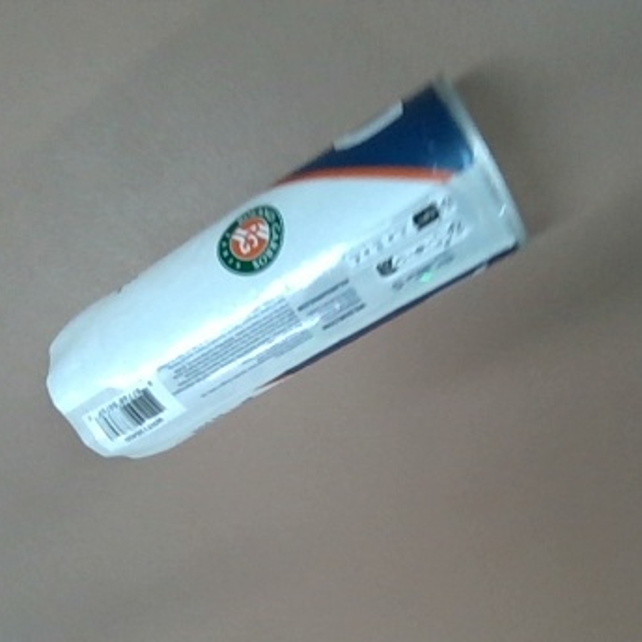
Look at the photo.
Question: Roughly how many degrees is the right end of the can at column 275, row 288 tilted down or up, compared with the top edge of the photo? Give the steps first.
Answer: Ends: right column 489, row 150; left column 68, row 423
Result: 33 degrees up

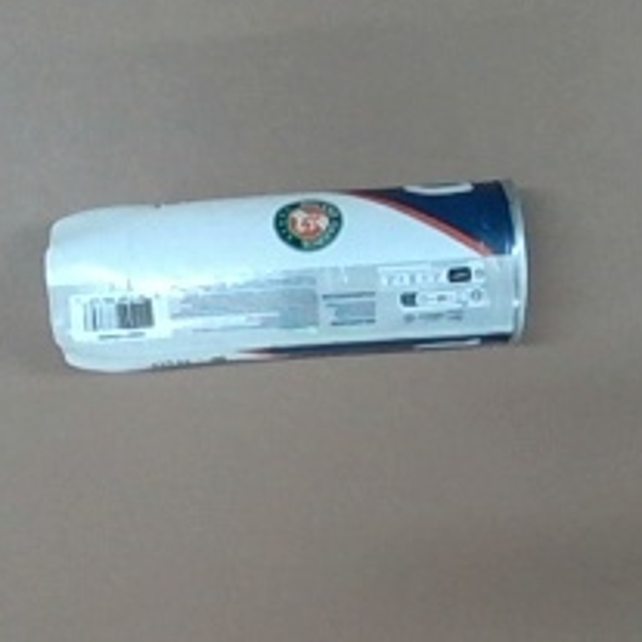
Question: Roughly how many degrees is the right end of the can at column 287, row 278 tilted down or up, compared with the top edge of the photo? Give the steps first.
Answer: Ends: right column 526, row 258; left column 48, row 298
Result: 5 degrees up

